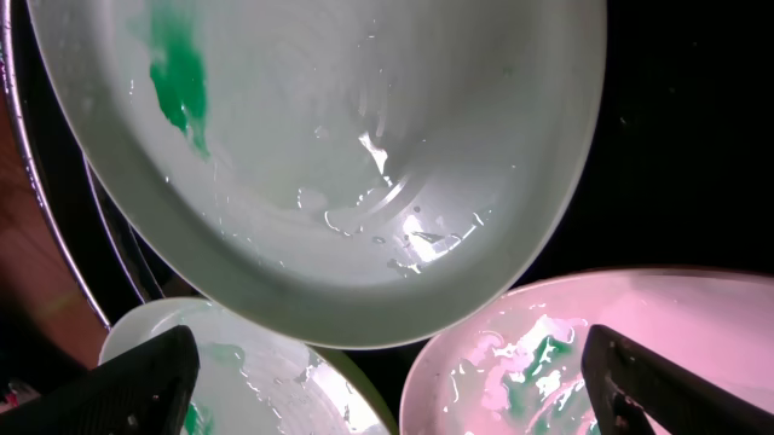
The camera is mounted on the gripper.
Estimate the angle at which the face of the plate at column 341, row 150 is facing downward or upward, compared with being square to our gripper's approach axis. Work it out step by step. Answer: Normal (right, down, forward): (-0.37, 0.42, -0.83)
Fingers: (0.00, -0.42, 0.91)
Result: Downward by 2 degrees.
